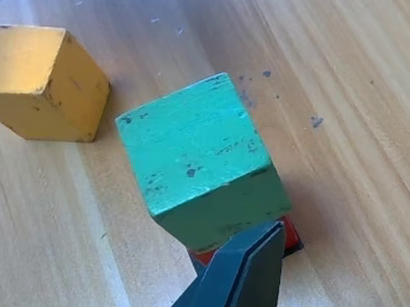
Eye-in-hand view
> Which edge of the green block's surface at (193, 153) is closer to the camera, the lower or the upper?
The lower edge
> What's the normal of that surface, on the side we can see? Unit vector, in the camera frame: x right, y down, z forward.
[-0.29, -0.50, -0.82]
